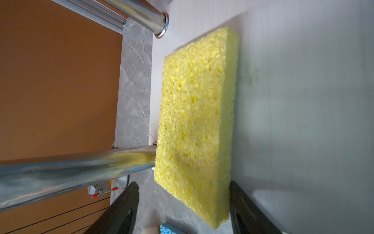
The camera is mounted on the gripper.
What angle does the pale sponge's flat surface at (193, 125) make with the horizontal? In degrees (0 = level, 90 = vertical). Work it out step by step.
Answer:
Normal (right, down, forward): (-0.69, -0.05, -0.72)
Up: (-0.68, -0.05, -0.73)
Result: 1°
